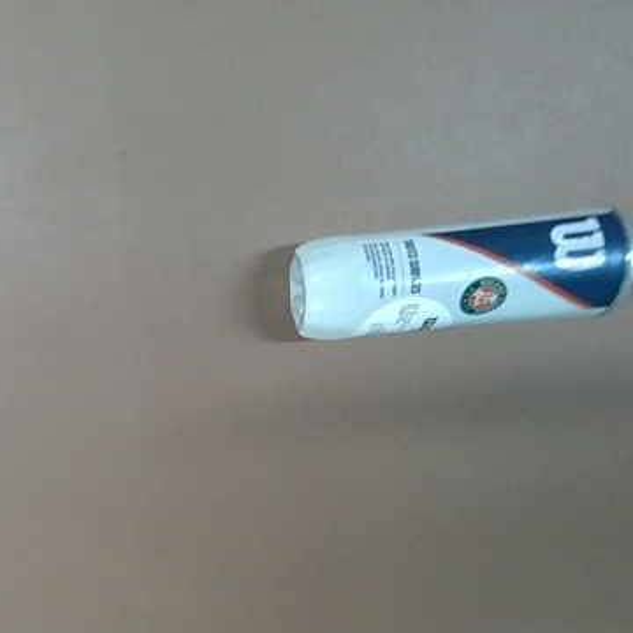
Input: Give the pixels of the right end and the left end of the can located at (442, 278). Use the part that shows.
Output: (631, 258) and (290, 294)
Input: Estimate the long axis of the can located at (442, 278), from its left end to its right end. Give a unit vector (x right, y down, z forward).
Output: (0.98, -0.08, 0.19)
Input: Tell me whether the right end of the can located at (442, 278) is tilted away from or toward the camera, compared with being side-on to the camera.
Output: away from the camera
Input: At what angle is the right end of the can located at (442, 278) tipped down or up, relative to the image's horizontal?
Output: up by 6°
